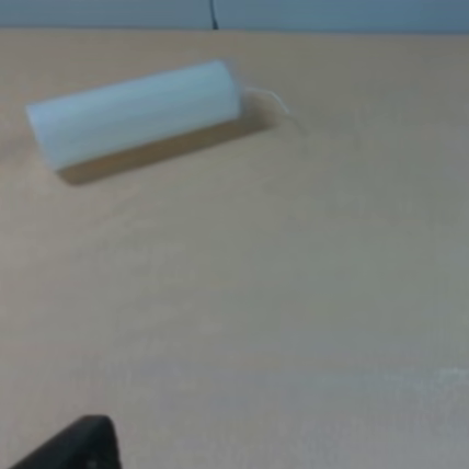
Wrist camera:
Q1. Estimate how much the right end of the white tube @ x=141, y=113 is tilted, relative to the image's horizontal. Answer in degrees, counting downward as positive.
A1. -15

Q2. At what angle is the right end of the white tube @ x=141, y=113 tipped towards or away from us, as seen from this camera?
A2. away by 7°

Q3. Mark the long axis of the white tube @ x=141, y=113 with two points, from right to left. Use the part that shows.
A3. x=239, y=87 and x=37, y=140

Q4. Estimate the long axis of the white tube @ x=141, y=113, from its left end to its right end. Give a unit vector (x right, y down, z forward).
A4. [0.93, -0.32, 0.18]

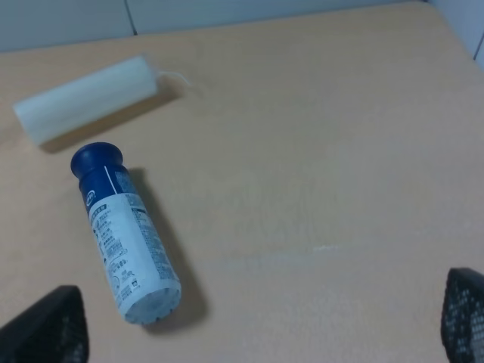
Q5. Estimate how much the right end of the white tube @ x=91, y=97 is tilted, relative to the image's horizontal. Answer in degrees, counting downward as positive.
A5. -22

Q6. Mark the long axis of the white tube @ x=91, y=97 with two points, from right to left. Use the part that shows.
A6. x=155, y=70 and x=22, y=125

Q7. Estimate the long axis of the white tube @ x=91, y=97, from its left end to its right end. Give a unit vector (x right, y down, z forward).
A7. [0.86, -0.44, 0.25]

